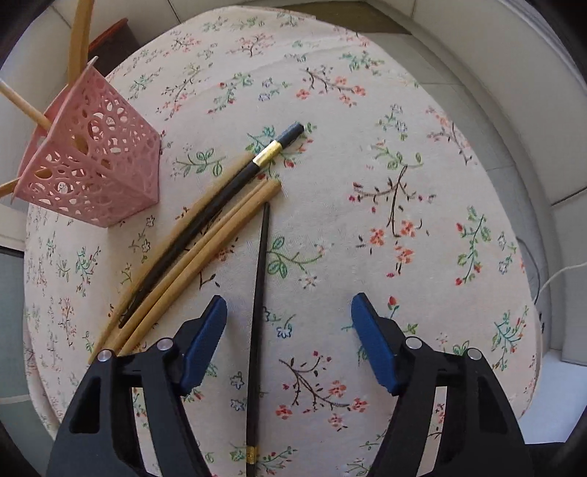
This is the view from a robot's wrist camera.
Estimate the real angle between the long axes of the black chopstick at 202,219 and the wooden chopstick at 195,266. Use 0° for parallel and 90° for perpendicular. 1°.
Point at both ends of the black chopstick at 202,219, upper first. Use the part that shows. 302,125 and 118,327
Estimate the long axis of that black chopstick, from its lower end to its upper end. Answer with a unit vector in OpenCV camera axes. (0.70, -0.71, 0.05)
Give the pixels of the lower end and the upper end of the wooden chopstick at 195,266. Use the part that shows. 122,356 and 279,181
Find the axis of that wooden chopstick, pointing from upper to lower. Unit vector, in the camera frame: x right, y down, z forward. (-0.71, 0.71, -0.06)
